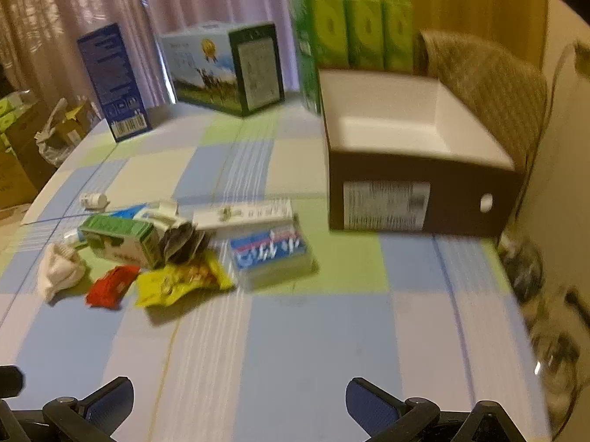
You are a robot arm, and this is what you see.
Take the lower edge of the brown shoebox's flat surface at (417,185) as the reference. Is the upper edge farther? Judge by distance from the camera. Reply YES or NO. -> NO
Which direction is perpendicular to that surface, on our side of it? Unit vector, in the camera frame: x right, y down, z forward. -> [-0.03, 0.65, -0.76]
